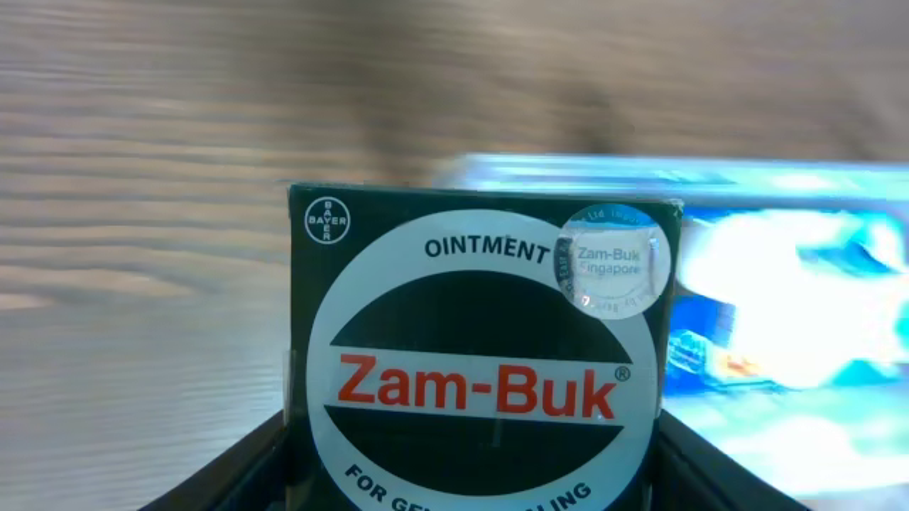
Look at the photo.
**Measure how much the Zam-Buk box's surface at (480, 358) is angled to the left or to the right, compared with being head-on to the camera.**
1 degree to the left.

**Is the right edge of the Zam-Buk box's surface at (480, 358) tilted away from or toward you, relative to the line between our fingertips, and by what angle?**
3 degrees toward me.

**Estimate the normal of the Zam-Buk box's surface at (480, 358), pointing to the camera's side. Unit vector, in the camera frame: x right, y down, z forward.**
(-0.07, 0.06, -1.00)

